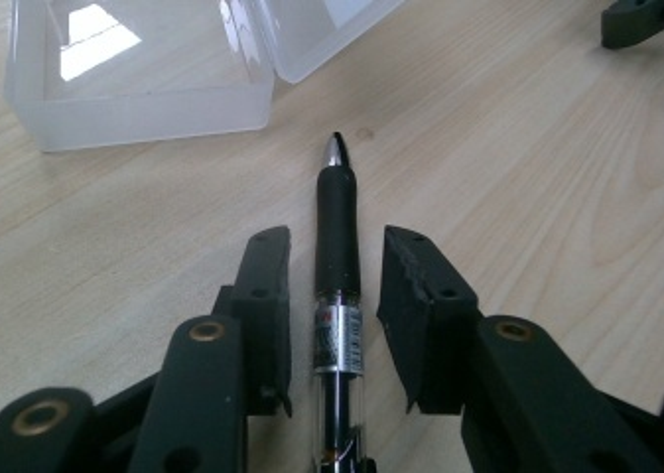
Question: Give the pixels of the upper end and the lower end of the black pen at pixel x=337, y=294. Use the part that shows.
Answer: x=335, y=133 and x=339, y=472

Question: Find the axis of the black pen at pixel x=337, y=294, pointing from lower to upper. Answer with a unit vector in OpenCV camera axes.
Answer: (0.00, -0.87, 0.49)

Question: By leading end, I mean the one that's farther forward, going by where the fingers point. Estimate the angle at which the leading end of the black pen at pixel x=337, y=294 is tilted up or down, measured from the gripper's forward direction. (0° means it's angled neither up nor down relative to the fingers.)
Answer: Up by 43°.

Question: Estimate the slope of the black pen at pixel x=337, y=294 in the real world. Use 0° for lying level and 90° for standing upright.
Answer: 0°.

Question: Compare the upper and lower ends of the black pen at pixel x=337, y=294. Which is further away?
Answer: Upper.

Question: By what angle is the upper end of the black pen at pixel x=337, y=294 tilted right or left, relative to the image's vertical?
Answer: Left by 1°.

